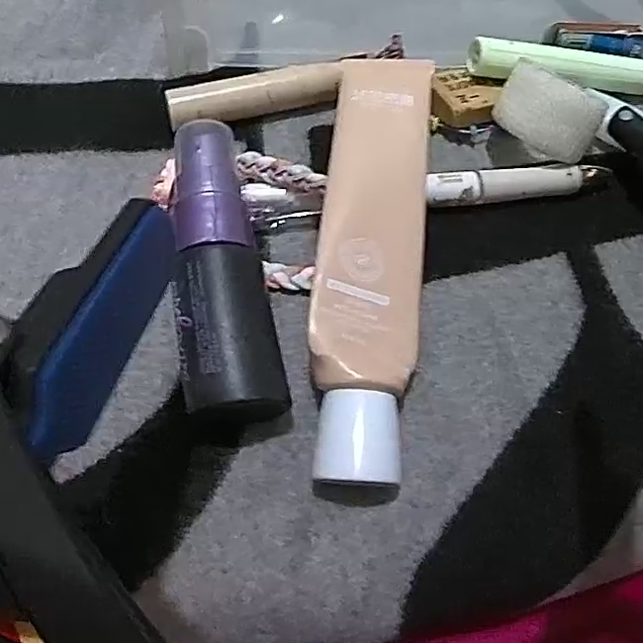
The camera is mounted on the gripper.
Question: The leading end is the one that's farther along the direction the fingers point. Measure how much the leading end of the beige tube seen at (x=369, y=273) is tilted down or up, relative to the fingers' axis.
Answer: up by 23°

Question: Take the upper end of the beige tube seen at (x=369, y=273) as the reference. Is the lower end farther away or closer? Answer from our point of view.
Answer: closer

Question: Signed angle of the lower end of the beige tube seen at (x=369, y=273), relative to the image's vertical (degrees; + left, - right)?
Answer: 3

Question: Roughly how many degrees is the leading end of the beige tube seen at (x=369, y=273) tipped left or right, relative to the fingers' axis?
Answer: 0°

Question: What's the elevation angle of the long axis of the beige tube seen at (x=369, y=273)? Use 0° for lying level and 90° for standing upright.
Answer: 2°

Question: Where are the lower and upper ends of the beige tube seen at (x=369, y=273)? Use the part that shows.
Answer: (x=361, y=484) and (x=382, y=58)

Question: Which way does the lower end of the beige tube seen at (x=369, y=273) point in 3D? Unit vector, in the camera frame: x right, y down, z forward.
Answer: x=-0.09, y=0.91, z=-0.40

